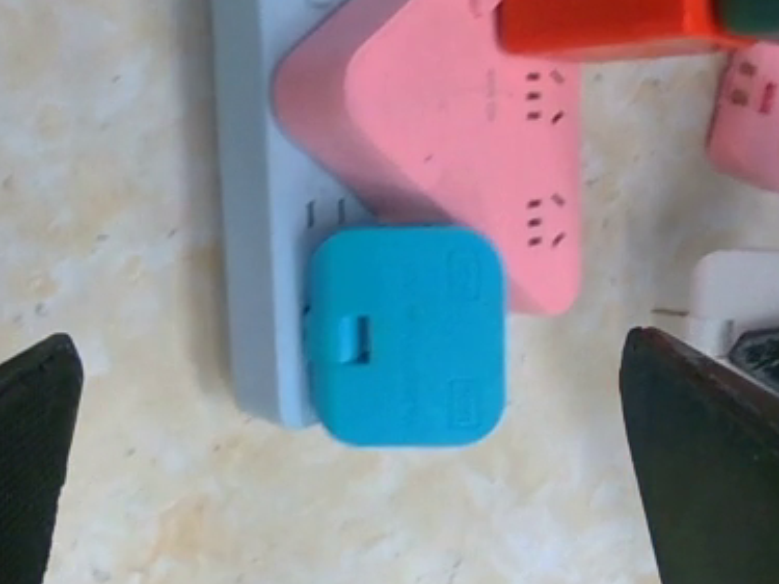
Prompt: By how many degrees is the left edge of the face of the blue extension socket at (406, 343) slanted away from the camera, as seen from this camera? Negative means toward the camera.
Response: -1

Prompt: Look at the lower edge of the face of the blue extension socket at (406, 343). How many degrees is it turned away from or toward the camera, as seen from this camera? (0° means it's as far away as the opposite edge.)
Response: 13° away from the camera

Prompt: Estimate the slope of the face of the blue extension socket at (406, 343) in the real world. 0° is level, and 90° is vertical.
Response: 27°

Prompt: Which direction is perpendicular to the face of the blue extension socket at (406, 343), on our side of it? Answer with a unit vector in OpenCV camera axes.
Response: x=0.00, y=0.17, z=-0.99

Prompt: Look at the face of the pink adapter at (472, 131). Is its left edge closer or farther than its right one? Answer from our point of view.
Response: closer

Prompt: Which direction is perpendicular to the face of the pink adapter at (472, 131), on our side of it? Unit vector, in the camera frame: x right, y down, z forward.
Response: x=0.73, y=0.10, z=-0.68

